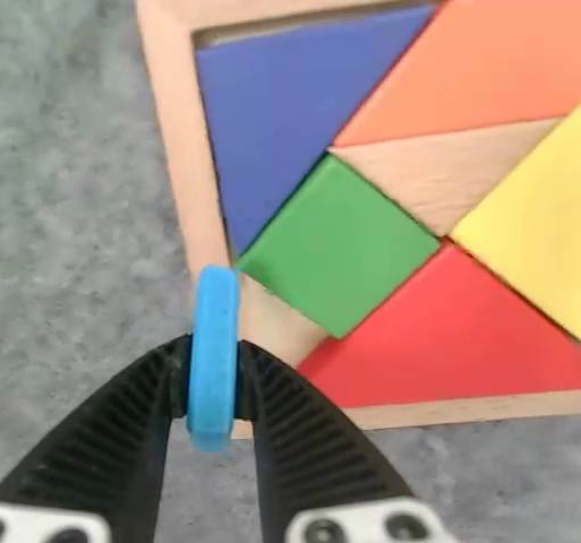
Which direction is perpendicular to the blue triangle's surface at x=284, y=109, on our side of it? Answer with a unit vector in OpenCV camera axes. (0.11, 0.47, -0.88)
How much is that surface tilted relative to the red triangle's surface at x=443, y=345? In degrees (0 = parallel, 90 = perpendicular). 2°
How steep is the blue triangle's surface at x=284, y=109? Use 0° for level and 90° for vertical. 1°
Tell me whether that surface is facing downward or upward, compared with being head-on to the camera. downward
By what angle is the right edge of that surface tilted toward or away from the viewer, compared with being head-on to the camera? 6° away from the viewer
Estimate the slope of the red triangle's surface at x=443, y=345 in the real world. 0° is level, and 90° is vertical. 1°
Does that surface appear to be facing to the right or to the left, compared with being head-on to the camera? to the right
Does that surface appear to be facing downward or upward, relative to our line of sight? downward
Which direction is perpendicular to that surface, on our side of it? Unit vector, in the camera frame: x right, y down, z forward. (0.08, 0.45, -0.89)
